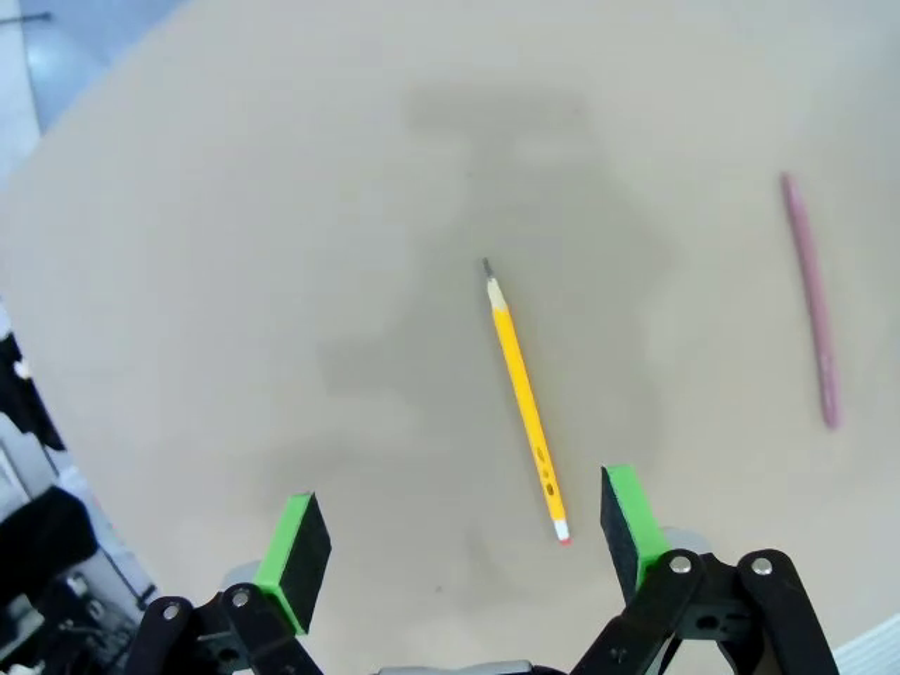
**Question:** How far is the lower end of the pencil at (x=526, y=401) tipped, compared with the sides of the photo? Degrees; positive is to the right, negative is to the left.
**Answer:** 16

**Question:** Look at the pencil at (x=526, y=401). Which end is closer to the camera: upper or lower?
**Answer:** upper

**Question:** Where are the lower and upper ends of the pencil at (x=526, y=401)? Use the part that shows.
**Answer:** (x=564, y=544) and (x=484, y=258)

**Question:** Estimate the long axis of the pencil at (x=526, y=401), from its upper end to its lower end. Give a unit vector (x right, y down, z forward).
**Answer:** (0.30, 0.93, 0.20)

